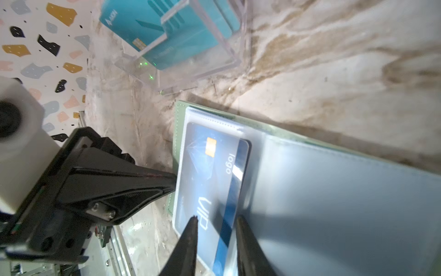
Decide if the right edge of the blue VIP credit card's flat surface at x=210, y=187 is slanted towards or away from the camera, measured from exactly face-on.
towards

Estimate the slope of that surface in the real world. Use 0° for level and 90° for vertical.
1°

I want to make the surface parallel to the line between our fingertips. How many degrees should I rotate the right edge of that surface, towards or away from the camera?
turn it 43° away from the camera

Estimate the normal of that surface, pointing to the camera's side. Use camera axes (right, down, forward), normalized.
[-0.66, 0.03, -0.75]

